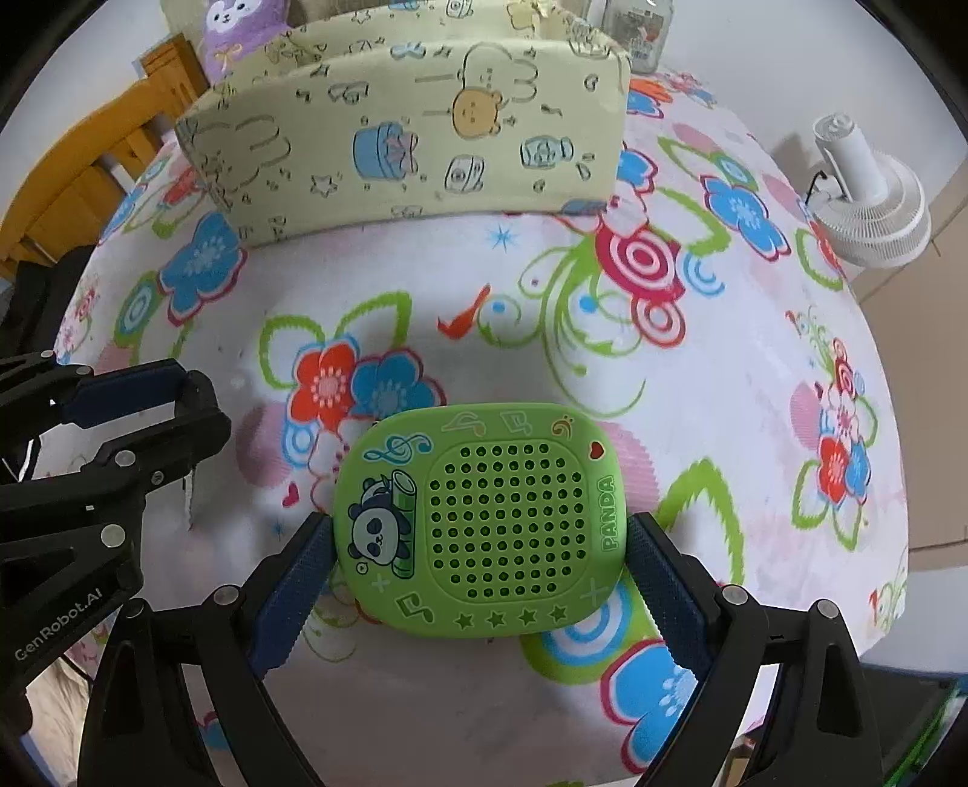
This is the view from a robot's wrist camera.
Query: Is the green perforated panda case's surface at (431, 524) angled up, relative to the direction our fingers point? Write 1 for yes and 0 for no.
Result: 1
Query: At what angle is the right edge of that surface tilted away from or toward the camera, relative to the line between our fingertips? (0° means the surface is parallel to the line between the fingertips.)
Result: 0 degrees
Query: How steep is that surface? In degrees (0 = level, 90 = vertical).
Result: 3 degrees
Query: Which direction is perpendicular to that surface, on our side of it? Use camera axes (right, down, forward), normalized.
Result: x=0.01, y=-0.28, z=-0.96
